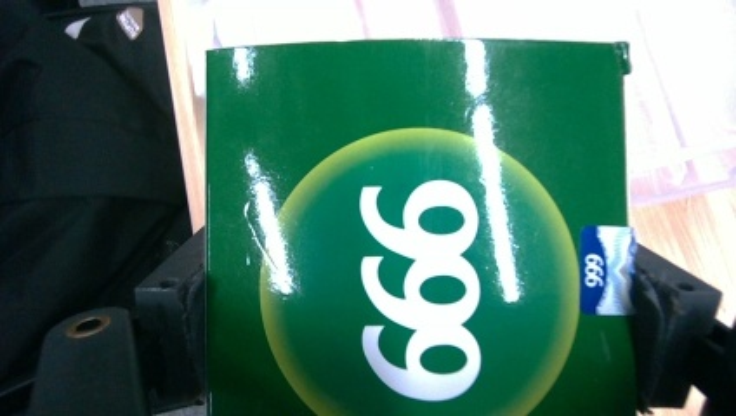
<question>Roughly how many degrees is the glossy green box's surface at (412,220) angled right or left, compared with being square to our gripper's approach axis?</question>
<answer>Left by 1 degree.</answer>
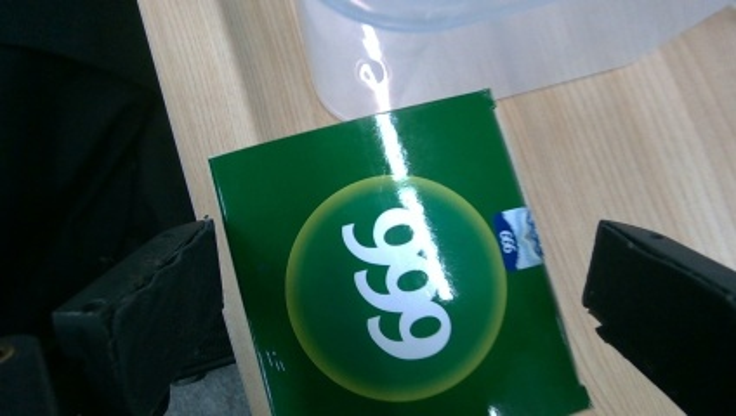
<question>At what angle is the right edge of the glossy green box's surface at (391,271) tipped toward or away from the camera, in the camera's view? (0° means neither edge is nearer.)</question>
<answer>Away from the camera by 6 degrees.</answer>
